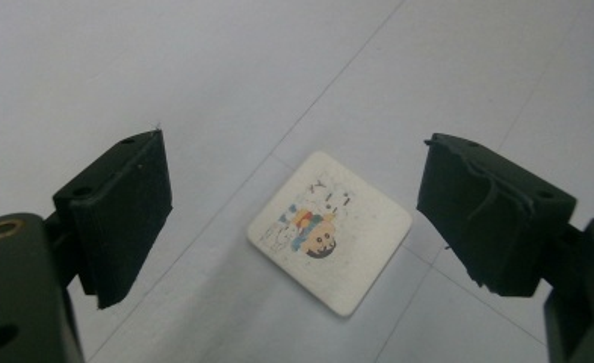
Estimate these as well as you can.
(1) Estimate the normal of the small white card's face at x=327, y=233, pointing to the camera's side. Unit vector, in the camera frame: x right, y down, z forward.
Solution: [0.04, -0.36, -0.93]
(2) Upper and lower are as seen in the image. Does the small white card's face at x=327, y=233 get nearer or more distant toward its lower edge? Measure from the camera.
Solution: nearer
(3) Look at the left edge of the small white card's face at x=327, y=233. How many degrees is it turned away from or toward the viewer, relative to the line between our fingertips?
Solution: away by 2 degrees
